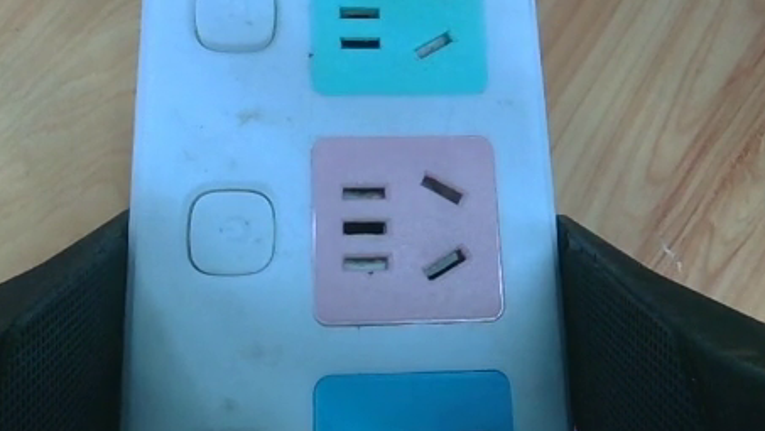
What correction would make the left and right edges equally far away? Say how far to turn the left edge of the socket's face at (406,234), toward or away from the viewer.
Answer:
turn it 8 degrees away from the viewer
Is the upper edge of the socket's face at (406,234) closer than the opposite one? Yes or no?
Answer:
no
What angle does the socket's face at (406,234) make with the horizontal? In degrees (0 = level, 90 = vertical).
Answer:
0 degrees
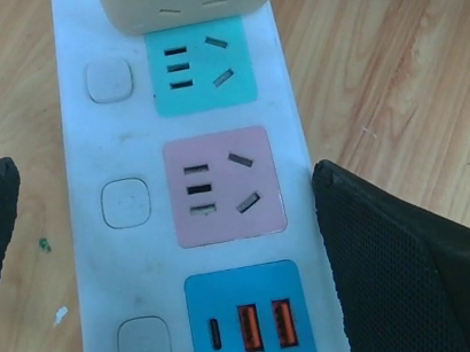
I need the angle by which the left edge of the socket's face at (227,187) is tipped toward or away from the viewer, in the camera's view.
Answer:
1 degree toward
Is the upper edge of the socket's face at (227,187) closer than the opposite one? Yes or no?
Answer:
no
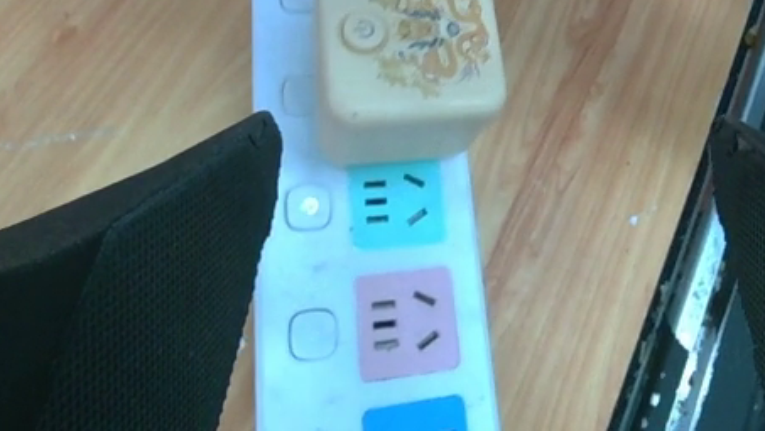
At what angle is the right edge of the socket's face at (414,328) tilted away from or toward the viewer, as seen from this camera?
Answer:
7 degrees away
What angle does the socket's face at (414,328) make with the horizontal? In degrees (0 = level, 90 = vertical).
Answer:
1 degree
